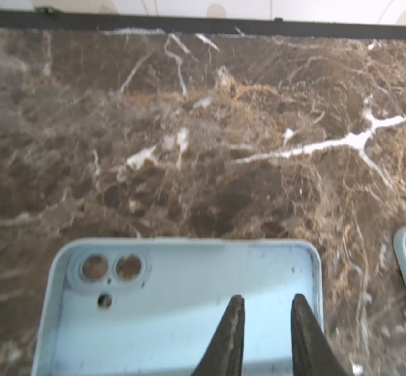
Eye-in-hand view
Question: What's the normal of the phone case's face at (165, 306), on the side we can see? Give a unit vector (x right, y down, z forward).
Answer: [-0.12, -0.21, -0.97]

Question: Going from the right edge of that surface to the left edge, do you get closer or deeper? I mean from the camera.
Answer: Deeper

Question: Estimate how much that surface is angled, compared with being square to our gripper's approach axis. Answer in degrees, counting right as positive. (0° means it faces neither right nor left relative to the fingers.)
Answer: 12

